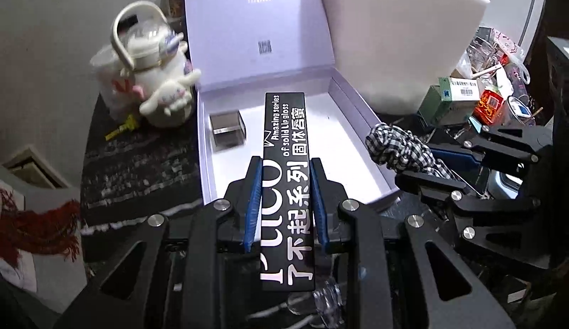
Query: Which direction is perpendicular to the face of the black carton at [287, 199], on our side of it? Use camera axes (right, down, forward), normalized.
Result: (-0.01, -0.38, -0.92)
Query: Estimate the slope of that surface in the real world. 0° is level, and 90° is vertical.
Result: 8°
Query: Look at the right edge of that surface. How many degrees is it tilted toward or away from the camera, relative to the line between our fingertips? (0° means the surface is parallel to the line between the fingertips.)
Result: toward by 1°
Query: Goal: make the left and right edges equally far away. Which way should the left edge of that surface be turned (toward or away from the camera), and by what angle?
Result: 0°
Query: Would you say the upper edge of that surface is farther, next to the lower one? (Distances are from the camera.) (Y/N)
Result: Y
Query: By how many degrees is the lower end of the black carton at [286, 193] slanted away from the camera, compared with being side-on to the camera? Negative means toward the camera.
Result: -19
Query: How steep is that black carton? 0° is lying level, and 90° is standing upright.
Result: 8°
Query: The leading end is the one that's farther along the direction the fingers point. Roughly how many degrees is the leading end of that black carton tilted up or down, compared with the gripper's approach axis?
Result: up by 37°
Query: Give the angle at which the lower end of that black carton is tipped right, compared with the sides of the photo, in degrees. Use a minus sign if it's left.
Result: 1
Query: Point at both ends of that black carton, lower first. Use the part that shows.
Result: [287, 292] and [284, 92]
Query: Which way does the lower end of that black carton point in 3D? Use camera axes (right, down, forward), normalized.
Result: (0.01, 0.92, -0.39)
